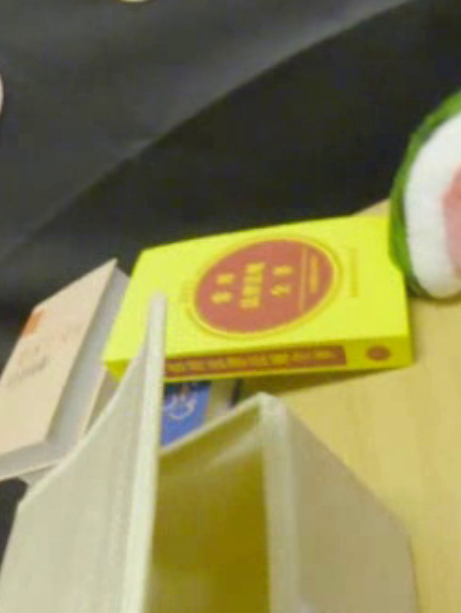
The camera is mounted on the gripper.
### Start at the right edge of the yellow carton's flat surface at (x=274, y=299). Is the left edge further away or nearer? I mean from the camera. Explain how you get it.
Normal (right, down, forward): (-0.31, -0.67, -0.67)
Result: further away

